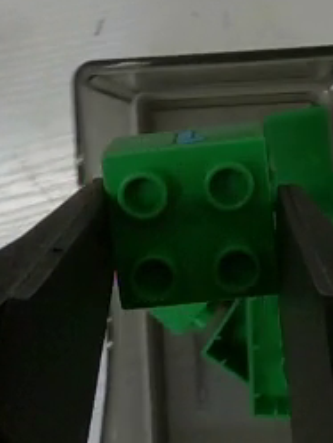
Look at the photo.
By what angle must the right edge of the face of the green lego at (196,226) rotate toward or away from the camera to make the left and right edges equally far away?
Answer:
Turn it away from the camera by 2°.
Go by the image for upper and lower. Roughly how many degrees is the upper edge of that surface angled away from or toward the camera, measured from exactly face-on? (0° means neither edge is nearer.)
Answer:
Toward by 10°.
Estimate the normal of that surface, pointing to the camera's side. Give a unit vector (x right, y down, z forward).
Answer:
(-0.07, 0.17, -0.98)
